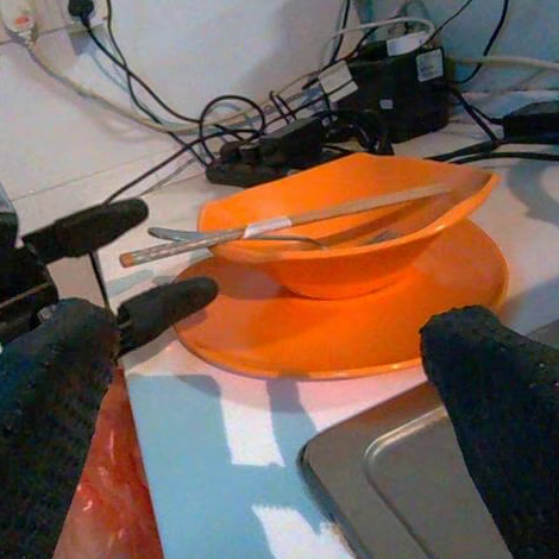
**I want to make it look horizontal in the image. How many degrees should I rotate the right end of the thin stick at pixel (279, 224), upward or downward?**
turn it down by 13 degrees

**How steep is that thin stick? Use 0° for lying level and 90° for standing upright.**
11 degrees

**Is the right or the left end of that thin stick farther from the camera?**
right

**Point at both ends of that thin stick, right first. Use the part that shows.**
(449, 186) and (120, 260)

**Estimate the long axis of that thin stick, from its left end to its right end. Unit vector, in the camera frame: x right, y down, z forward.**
[0.94, -0.24, 0.25]

